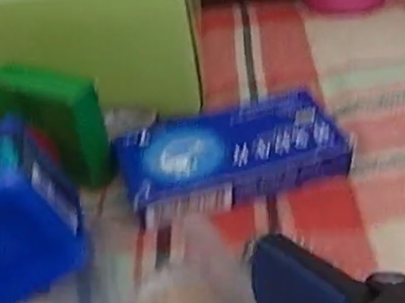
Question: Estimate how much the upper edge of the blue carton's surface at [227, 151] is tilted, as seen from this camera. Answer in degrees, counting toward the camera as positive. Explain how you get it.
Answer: Normal (right, down, forward): [-0.07, -0.78, -0.62]
Result: -52

